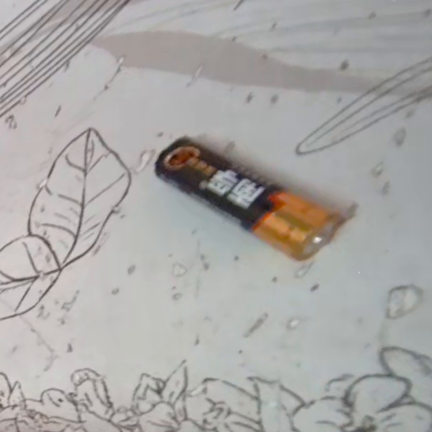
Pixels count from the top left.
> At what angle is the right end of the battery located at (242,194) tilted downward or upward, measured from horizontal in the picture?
29 degrees down
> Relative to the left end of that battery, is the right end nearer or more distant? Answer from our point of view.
Nearer
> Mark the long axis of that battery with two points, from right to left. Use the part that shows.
(328,241) and (162,150)
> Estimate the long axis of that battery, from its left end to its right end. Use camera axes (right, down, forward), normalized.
(0.73, 0.52, -0.45)
